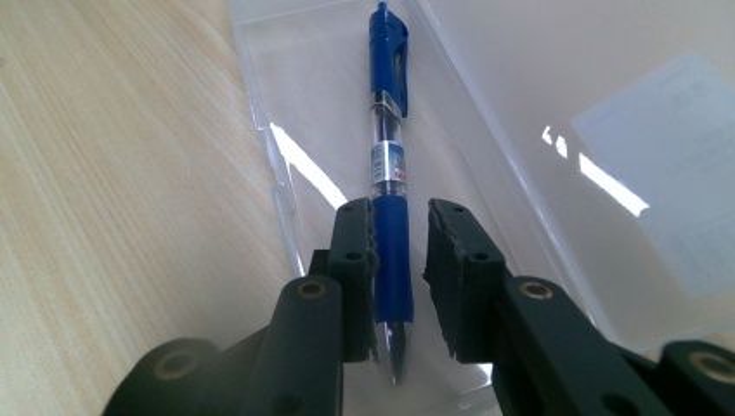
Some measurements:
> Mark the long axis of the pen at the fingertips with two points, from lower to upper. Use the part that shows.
x=395, y=383 and x=385, y=2
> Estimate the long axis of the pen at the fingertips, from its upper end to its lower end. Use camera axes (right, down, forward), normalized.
x=0.00, y=0.92, z=-0.39
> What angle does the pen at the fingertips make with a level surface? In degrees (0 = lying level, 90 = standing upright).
1 deg
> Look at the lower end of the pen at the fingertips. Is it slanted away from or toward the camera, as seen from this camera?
Toward
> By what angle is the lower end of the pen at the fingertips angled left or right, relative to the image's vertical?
2 deg right
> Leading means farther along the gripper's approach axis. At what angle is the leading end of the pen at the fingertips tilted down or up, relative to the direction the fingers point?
50 deg up
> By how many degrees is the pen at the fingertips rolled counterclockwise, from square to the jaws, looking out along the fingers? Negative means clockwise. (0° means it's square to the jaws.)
0
